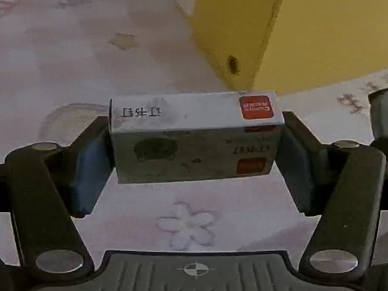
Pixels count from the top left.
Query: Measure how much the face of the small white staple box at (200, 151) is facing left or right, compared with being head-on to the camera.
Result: 9 degrees right
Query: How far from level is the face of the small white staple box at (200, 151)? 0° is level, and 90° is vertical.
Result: 86 degrees
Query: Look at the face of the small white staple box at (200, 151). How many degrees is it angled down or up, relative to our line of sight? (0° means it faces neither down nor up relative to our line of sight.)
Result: 48 degrees down
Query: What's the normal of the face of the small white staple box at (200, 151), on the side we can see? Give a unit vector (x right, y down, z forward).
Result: x=0.09, y=0.73, z=-0.67
